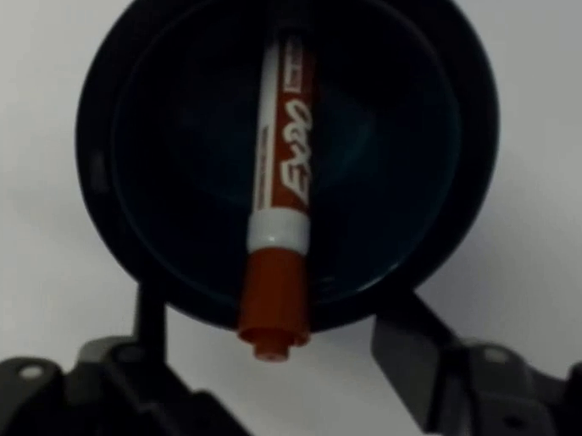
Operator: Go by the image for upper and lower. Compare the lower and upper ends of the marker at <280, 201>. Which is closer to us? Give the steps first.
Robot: Ends: lower <269, 360>; upper <291, 35>
Axis, upper to lower (right, down, forward): (-0.05, 0.89, -0.45)
Result: lower
